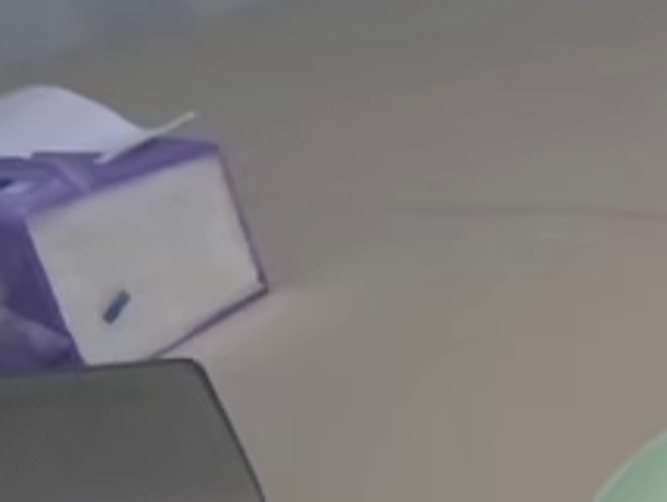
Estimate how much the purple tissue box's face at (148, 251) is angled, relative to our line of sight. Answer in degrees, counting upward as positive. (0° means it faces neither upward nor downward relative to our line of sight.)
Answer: 2
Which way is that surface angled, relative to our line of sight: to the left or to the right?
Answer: To the right.
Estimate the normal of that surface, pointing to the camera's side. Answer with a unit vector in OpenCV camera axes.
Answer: [0.78, -0.02, -0.62]
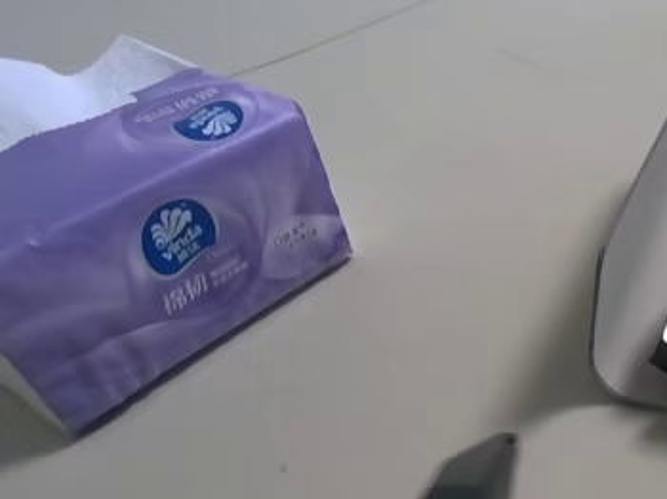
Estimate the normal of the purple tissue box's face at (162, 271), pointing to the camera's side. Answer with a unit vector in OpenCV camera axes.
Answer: [0.63, 0.25, -0.73]
